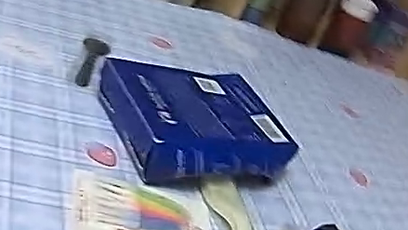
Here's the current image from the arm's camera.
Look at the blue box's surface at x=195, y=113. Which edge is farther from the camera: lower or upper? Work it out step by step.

Normal (right, down, forward): x=0.43, y=-0.80, z=-0.42
Result: Upper.

